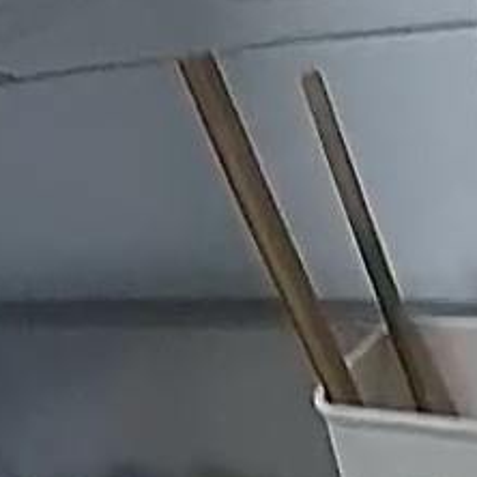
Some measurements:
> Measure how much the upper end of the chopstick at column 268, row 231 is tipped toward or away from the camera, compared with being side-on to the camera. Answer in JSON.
{"direction": "toward", "degrees": 12}
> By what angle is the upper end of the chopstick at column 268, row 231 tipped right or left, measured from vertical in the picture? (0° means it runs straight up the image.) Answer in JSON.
{"direction": "left", "degrees": 23}
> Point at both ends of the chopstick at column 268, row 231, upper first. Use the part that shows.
column 192, row 51 and column 347, row 410
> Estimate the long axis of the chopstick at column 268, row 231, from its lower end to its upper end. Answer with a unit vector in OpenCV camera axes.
[-0.41, -0.89, -0.19]
